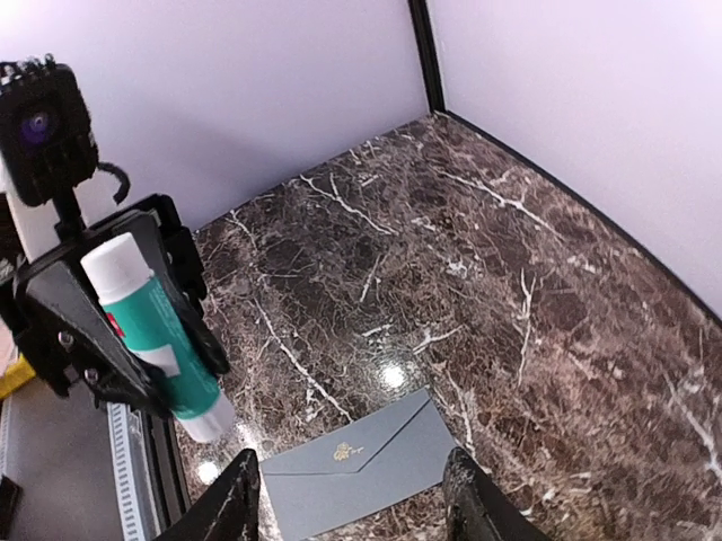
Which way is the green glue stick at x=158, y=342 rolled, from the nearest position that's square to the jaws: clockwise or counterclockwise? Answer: Counterclockwise.
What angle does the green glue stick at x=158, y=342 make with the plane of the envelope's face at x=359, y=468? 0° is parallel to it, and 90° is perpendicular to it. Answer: 63°.
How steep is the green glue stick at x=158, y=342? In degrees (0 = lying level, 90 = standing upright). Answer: 64°.
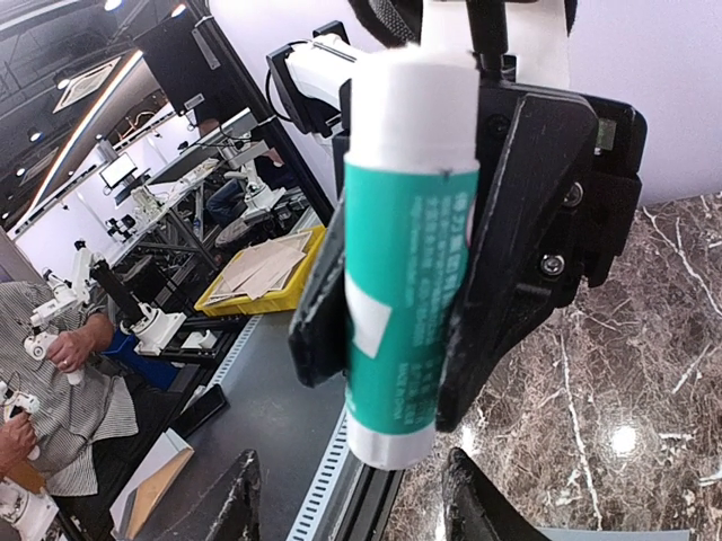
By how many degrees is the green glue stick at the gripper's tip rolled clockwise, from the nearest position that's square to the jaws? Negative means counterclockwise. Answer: 2
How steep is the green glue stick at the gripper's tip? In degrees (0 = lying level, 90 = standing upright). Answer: 59°.
